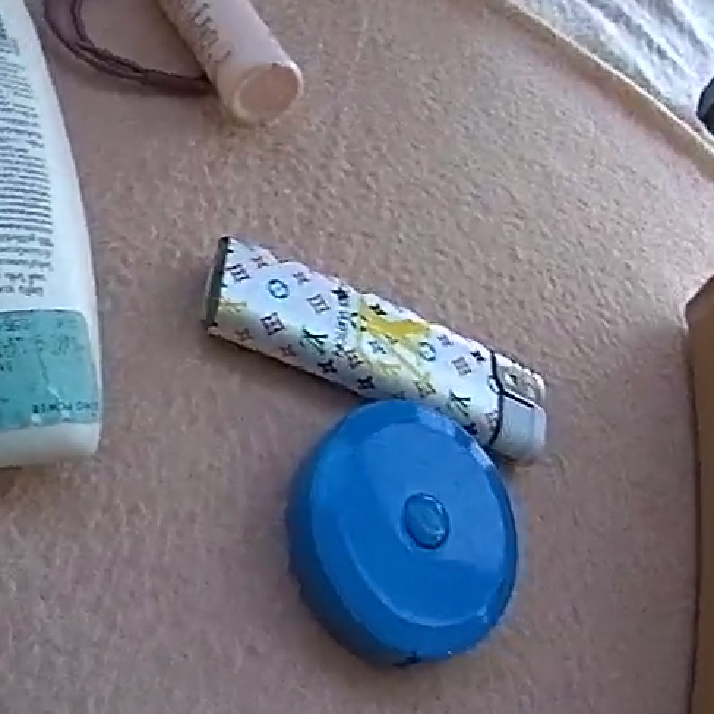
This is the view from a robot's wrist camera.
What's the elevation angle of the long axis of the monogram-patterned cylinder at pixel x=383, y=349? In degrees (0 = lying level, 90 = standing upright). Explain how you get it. Ends: right x=551, y=426; left x=208, y=282
Axis, left to right (right, down, forward): [0.89, 0.31, 0.34]
Up: [0.45, -0.47, -0.76]
Result: 0 degrees
